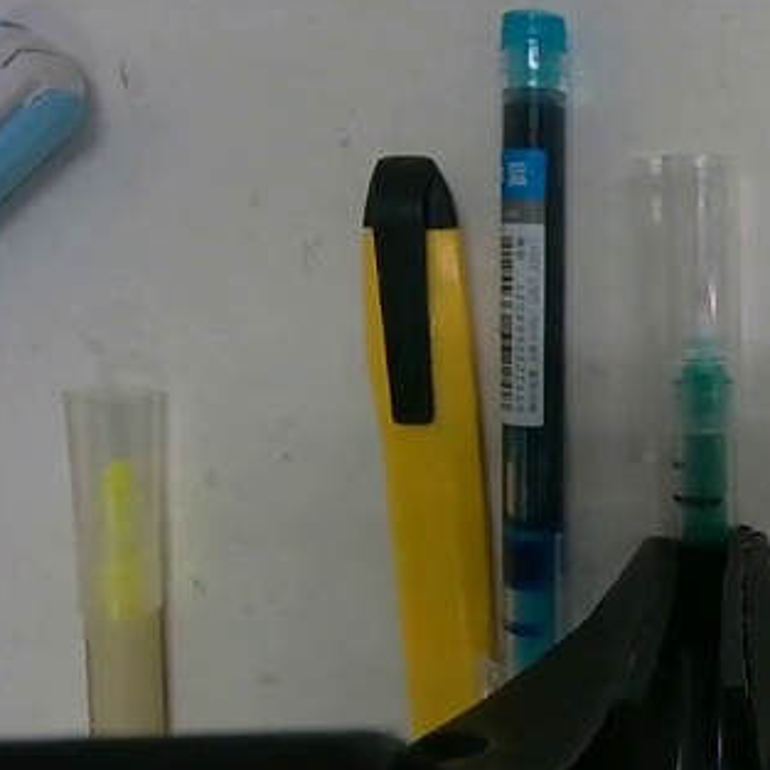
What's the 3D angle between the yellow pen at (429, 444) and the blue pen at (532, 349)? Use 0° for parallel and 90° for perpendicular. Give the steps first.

Ends: lower (460, 727); upper (400, 158)
Axis, upper to lower (right, down, forward): (0.10, 0.98, 0.17)
Other ends: upper (536, 10); lower (530, 671)
Other axis, lower to upper: (-0.01, -0.99, -0.13)
Result: 5°

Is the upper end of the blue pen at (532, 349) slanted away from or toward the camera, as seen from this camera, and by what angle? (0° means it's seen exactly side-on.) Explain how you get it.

Ends: upper (536, 10); lower (530, 671)
Axis, lower to upper (right, down, forward): (-0.01, -0.99, -0.13)
Result: toward the camera by 6°

